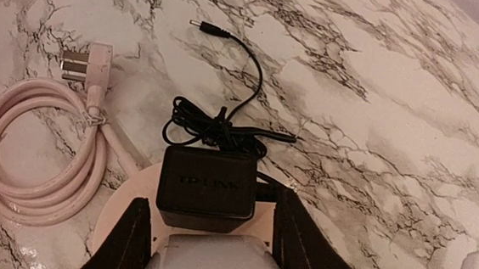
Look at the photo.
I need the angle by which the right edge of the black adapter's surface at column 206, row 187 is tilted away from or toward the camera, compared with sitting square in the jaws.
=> 2 deg away from the camera
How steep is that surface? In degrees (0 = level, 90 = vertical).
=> 4 deg
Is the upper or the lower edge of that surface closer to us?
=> The lower edge
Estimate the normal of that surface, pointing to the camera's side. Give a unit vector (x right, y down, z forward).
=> x=0.13, y=-0.37, z=-0.92
